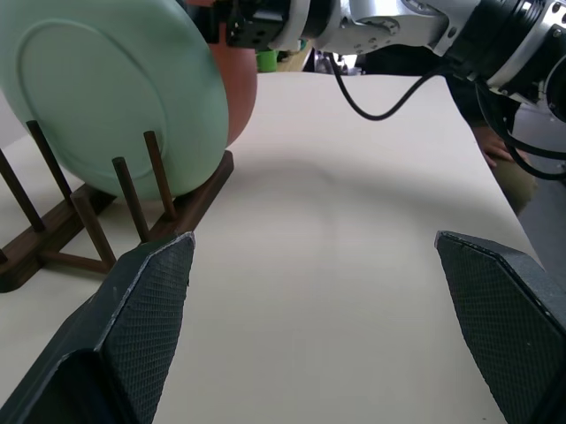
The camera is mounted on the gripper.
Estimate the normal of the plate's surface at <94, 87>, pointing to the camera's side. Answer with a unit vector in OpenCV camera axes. x=-0.23, y=0.61, z=-0.76
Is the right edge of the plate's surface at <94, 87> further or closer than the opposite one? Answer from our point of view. Closer.
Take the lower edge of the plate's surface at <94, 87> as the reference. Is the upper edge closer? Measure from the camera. Yes.
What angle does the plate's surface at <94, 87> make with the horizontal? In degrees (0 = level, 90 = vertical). 89 degrees.
